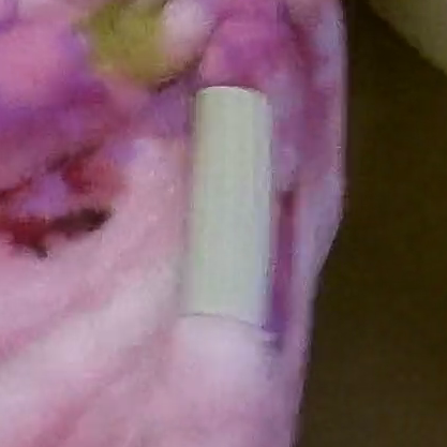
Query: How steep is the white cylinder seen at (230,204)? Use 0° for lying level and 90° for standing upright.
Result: 1°.
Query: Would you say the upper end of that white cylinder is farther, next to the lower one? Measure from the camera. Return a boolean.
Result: True
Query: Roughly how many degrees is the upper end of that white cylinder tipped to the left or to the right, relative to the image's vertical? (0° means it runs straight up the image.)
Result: 1° right.
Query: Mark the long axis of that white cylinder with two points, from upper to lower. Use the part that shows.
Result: (228,85) and (226,324)
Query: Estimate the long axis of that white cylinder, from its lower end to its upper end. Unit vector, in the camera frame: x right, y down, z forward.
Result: x=0.07, y=-0.96, z=0.26
